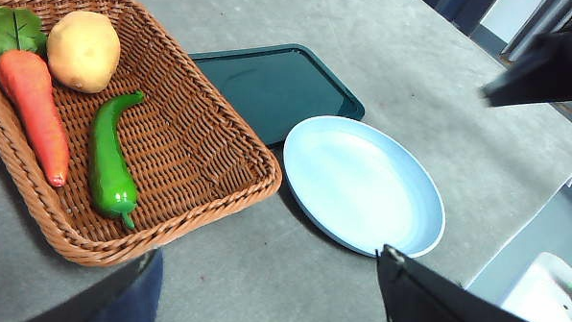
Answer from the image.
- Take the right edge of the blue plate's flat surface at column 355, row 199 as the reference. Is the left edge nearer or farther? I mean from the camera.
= nearer
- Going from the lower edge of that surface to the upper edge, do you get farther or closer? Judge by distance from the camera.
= farther
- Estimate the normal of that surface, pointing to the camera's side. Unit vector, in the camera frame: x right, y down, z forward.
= [0.42, -0.66, -0.62]
